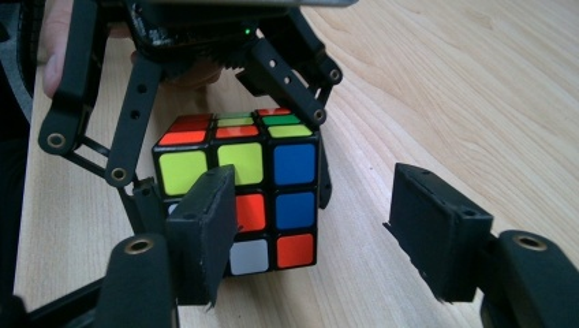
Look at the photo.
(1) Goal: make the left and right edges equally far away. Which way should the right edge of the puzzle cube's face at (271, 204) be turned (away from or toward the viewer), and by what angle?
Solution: Turn it 3° toward the viewer.
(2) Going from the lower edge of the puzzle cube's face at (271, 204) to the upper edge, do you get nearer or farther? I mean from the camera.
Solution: Nearer.
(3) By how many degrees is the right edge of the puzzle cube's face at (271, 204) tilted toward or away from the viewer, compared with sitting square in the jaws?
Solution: 5° away from the viewer.
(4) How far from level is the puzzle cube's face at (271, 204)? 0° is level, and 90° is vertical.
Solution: 47°.
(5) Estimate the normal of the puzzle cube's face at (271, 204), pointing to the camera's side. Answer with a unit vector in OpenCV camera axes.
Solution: [0.10, 0.23, -0.97]
